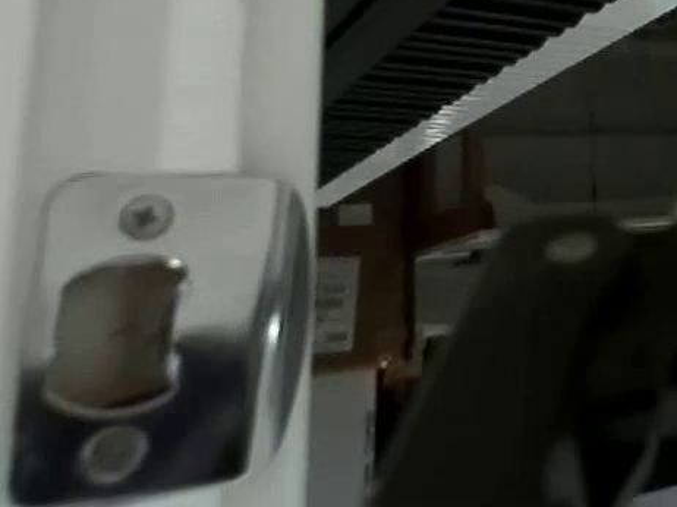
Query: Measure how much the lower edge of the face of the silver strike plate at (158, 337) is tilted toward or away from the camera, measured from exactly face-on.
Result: 1 deg toward the camera
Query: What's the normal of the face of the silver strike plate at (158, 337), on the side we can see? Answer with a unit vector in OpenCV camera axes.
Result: x=0.24, y=-0.07, z=-0.97
